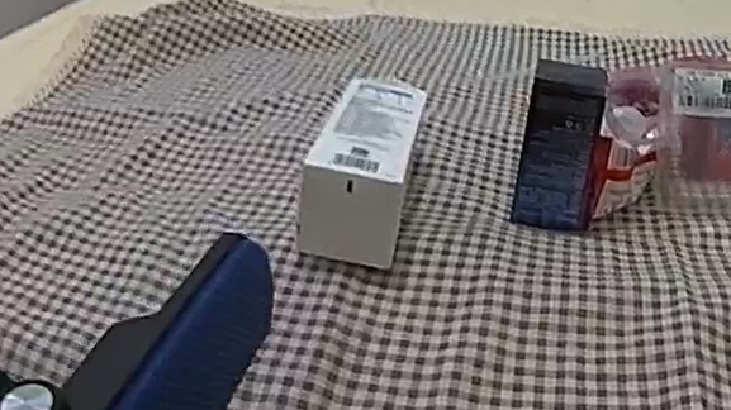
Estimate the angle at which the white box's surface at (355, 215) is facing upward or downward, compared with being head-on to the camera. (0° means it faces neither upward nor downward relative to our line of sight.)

Down by 27 degrees

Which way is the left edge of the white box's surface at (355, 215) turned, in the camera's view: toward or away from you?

Away

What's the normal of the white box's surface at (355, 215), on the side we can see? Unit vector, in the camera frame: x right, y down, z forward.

x=-0.15, y=0.44, z=-0.88

